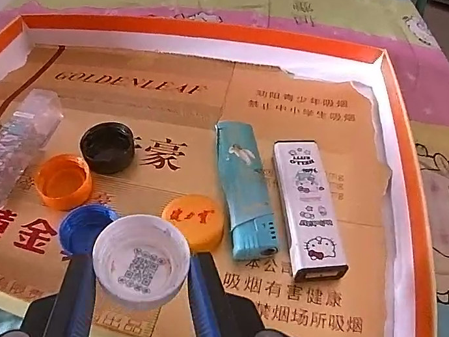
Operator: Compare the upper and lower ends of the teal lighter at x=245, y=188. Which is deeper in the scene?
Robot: upper
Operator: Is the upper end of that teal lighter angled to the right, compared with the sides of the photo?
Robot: no
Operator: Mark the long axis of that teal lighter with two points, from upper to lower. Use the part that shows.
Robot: x=233, y=119 and x=256, y=258
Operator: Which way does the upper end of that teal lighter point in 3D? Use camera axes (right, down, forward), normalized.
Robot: [-0.11, -0.76, 0.65]
